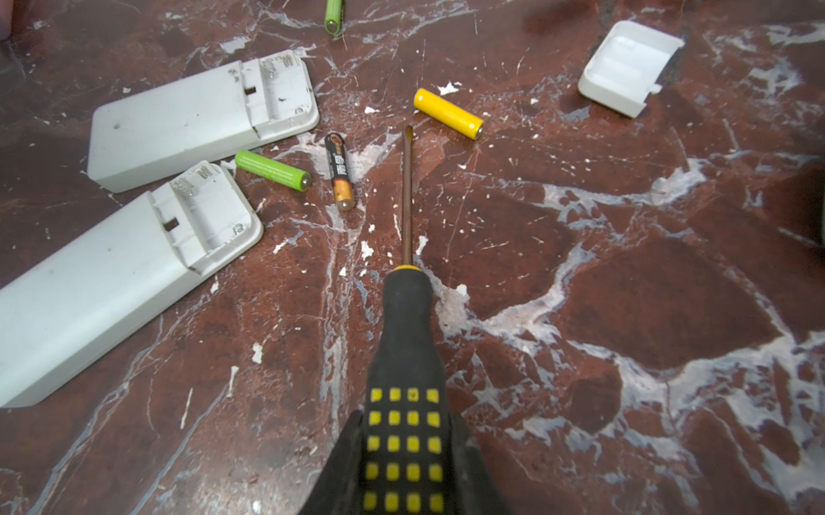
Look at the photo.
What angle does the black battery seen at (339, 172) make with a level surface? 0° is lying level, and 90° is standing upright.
0°
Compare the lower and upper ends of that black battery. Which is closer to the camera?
lower
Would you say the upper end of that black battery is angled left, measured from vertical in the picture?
yes
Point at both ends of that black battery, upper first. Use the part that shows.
(332, 132) and (346, 210)
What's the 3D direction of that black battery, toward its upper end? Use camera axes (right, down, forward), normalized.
x=-0.24, y=-0.90, z=0.35
